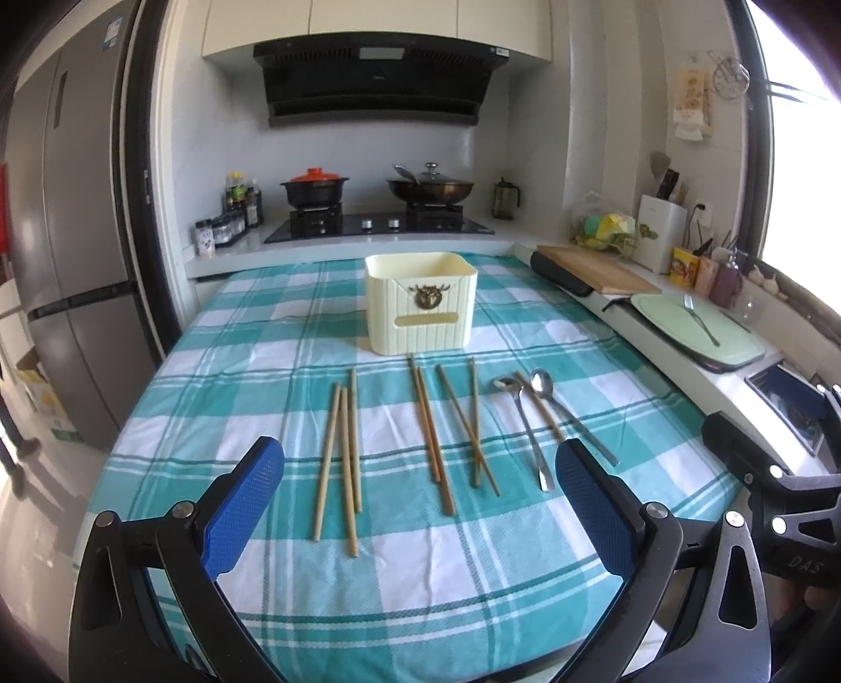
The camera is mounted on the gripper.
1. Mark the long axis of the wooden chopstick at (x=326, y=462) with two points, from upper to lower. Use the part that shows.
(x=338, y=382) and (x=316, y=541)
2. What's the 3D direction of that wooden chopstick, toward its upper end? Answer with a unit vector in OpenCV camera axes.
x=-0.09, y=-0.51, z=0.86
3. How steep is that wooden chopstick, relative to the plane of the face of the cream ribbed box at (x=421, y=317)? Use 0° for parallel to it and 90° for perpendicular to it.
82 deg
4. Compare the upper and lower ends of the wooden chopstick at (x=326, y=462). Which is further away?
the upper end
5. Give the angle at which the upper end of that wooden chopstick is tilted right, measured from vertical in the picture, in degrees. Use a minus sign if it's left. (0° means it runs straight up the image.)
8
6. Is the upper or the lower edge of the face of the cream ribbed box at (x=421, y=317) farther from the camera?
the lower edge
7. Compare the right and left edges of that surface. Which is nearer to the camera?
the left edge
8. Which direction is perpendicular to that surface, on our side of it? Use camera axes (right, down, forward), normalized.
x=0.22, y=0.52, z=-0.83
